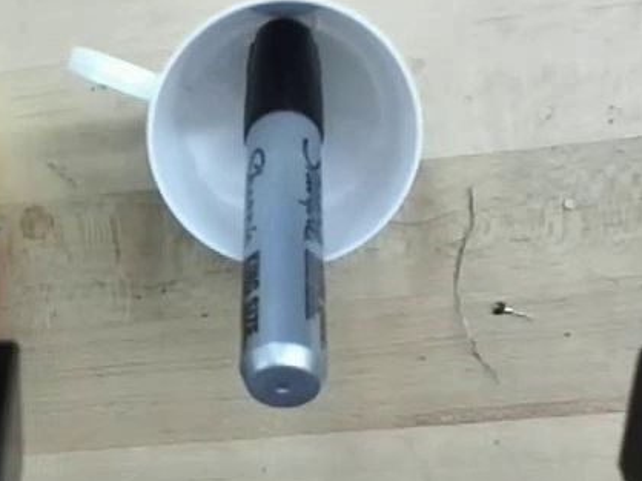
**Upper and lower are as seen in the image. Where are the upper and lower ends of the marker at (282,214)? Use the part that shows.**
(283,18) and (281,406)

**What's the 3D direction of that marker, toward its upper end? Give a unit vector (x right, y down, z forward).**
[-0.02, -0.73, 0.69]

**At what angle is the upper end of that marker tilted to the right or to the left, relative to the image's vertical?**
0°

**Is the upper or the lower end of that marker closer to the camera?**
lower

